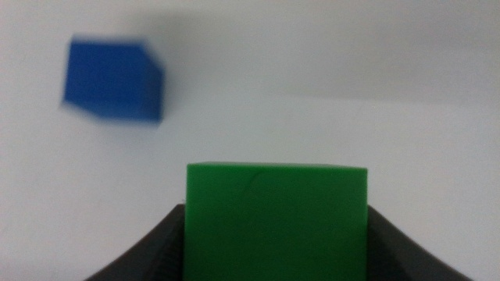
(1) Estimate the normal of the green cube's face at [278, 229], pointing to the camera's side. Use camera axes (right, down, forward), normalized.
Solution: (0.01, -0.08, -1.00)
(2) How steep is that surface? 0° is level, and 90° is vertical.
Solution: 3°.
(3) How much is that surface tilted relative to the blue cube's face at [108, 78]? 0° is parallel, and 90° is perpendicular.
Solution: 3°.
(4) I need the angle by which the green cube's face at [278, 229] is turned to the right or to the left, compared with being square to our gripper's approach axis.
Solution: 1° to the right.
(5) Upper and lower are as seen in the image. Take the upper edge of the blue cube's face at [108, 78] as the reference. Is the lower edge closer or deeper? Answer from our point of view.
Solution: Closer.
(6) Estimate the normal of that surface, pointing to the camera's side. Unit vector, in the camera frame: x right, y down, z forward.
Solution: (-0.01, -0.13, -0.99)
